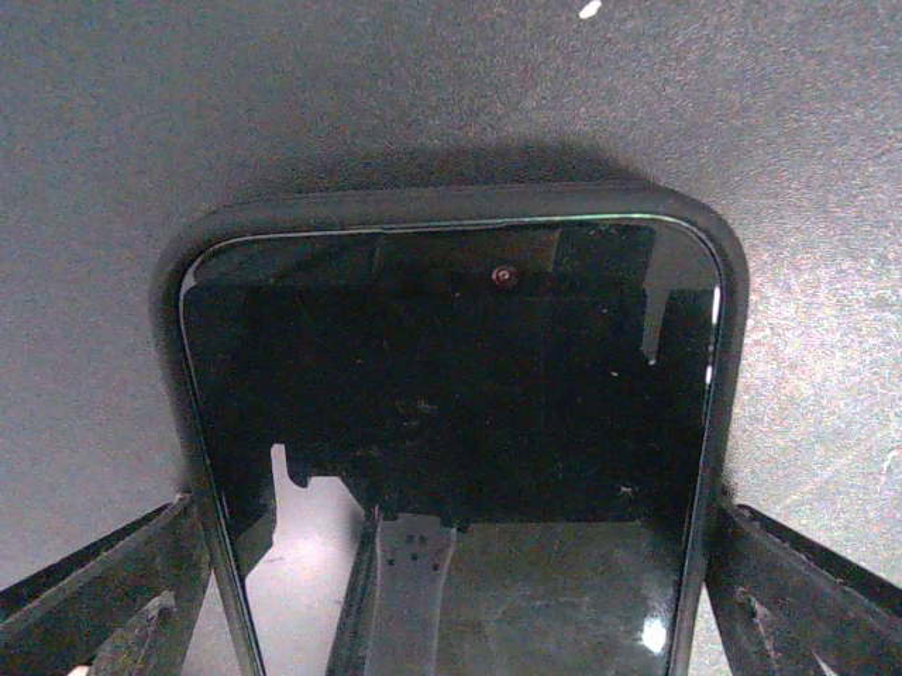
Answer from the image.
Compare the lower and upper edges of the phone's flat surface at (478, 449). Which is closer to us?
upper
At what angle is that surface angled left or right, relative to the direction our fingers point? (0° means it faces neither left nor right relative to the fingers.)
left by 1°
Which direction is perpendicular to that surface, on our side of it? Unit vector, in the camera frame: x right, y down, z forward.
x=-0.04, y=0.33, z=-0.94
